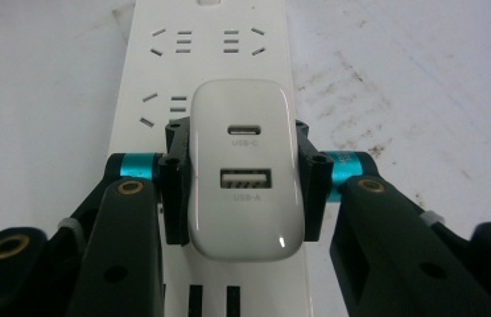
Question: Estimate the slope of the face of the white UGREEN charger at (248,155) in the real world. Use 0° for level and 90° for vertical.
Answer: 4°

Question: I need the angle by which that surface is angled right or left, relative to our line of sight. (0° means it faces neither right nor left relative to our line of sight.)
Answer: 4° right

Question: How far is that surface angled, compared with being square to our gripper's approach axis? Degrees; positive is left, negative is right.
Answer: 5

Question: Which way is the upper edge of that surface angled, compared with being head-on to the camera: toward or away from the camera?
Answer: away

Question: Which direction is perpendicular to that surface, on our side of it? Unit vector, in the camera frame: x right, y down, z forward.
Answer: x=0.06, y=-0.31, z=-0.95

